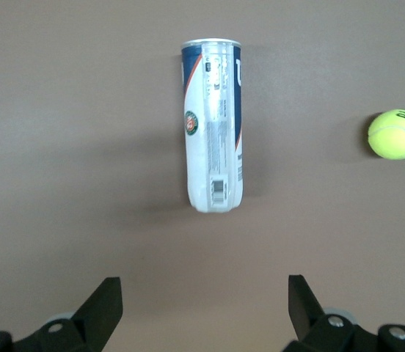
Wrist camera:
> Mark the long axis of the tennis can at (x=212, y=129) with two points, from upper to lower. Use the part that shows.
(x=208, y=38) and (x=216, y=212)
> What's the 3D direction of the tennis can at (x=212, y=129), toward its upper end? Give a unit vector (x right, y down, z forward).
(-0.05, -0.97, -0.22)
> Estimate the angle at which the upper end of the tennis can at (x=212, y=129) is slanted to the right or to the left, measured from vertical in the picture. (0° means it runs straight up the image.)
2° to the left
